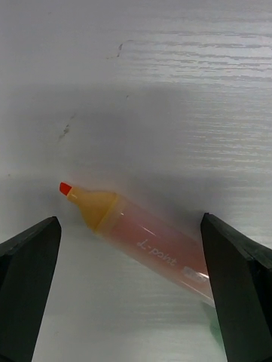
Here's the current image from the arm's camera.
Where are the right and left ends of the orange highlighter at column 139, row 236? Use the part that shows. column 222, row 291 and column 62, row 182
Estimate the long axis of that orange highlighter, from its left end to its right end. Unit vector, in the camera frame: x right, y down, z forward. (0.82, 0.57, 0.08)
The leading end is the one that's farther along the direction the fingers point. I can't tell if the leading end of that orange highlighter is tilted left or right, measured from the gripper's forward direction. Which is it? left
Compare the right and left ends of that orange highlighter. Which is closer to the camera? the left end
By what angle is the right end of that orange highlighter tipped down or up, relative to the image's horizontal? down by 34°
